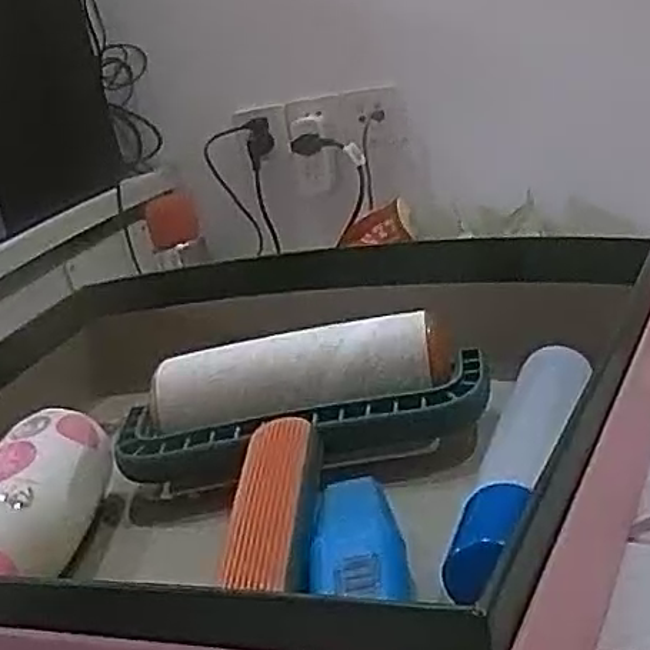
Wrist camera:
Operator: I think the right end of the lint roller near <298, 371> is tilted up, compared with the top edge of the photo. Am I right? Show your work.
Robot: Ends: right <452, 346>; left <146, 405>
Result: yes
